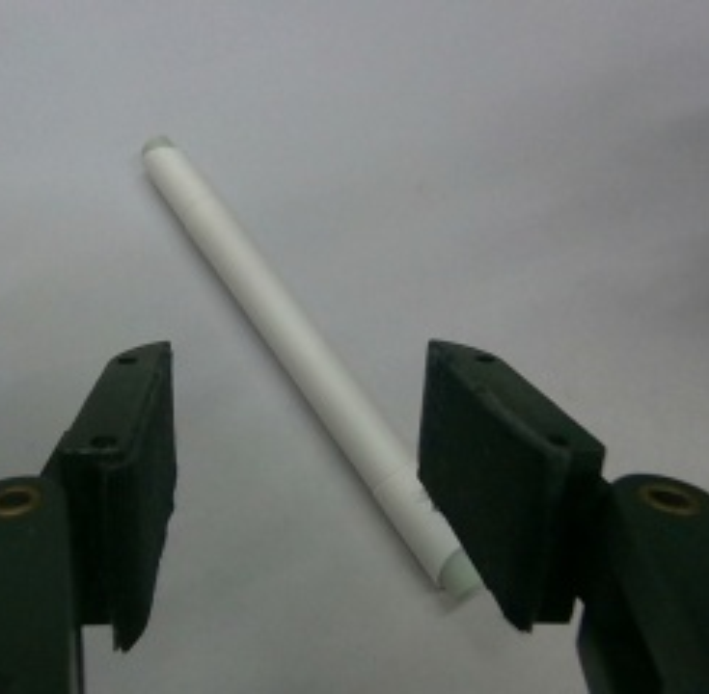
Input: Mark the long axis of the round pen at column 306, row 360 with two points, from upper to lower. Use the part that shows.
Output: column 148, row 141 and column 472, row 593
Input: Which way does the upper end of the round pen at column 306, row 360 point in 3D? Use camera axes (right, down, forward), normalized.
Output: [-0.57, -0.76, 0.30]
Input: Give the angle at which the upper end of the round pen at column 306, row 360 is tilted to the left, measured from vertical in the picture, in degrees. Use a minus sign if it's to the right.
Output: 36
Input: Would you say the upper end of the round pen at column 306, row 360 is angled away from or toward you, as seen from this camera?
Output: away
